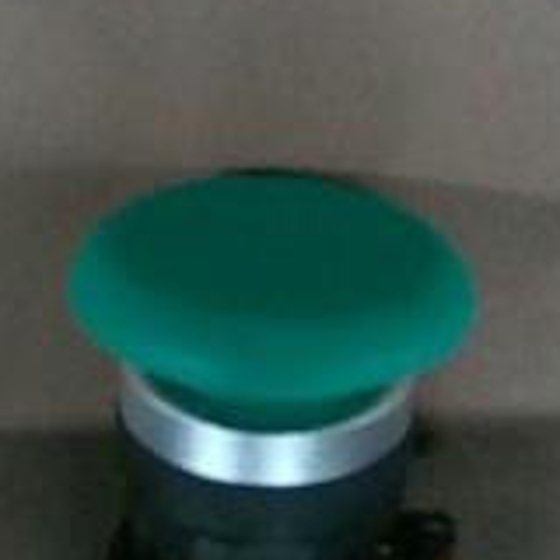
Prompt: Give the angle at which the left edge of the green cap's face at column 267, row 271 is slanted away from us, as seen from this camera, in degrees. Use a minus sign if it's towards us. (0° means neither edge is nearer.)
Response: -4

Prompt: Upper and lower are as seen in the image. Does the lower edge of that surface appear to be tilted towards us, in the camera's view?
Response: yes

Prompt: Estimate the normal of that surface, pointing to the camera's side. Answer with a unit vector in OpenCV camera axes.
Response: (0.05, -0.80, -0.60)

